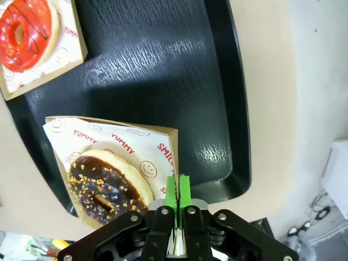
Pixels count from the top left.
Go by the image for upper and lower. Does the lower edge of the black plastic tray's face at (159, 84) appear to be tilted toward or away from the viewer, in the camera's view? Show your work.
Normal (right, down, forward): (0.00, 0.44, -0.90)
Result: Away.
